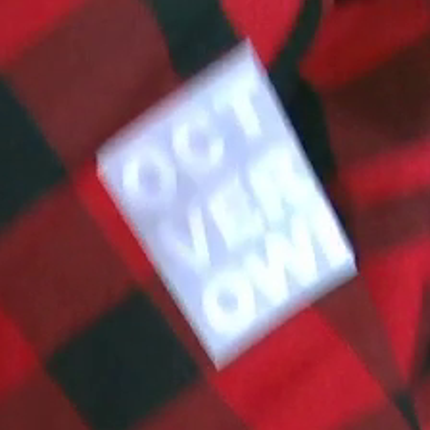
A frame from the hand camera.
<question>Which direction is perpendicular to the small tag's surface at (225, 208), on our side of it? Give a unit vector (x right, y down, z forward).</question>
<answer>x=0.41, y=0.09, z=-0.91</answer>
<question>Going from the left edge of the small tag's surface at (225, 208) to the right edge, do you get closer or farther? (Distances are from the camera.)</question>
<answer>Farther</answer>
